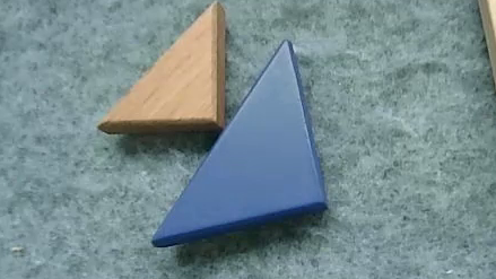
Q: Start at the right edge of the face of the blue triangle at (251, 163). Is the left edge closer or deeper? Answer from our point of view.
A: deeper
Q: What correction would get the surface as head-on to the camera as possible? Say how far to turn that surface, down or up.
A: turn it 19 deg down
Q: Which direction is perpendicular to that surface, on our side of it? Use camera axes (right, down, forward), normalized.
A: (-0.28, -0.35, -0.89)
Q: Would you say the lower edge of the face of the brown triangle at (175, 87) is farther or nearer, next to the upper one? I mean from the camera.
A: nearer
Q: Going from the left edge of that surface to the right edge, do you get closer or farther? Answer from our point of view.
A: closer
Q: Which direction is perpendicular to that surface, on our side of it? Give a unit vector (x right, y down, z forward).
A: (-0.28, -0.33, -0.90)
